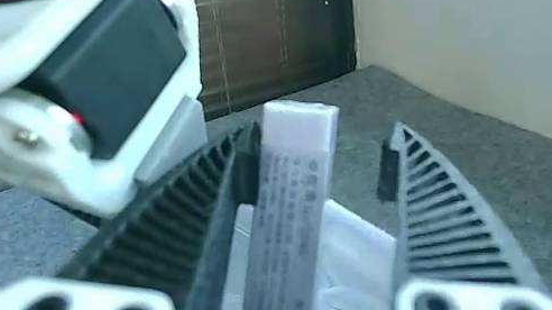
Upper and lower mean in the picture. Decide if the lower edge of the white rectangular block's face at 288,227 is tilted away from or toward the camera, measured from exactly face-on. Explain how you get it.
Normal (right, down, forward): x=-0.24, y=0.11, z=-0.97
Result: Away from the camera
